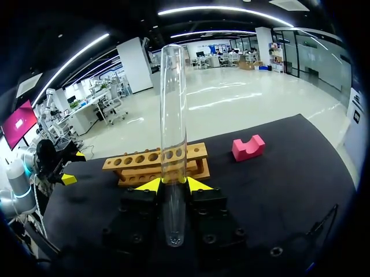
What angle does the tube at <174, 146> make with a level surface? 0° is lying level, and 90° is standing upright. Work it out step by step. Ends: lower <175, 246>; upper <174, 44>
Axis, upper to lower (right, down, forward): x=0.00, y=1.00, z=0.06
Up: x=-0.19, y=-0.76, z=-0.62
Result: 53°
